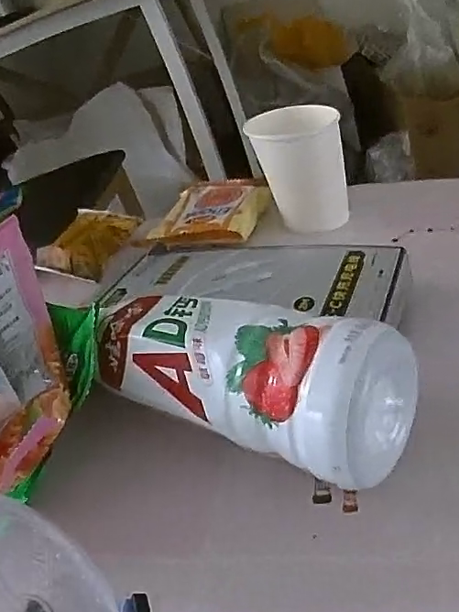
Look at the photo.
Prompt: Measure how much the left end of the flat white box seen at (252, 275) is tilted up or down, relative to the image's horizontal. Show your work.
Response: Ends: left (94, 274); right (409, 288)
Result: Up by 3 degrees.

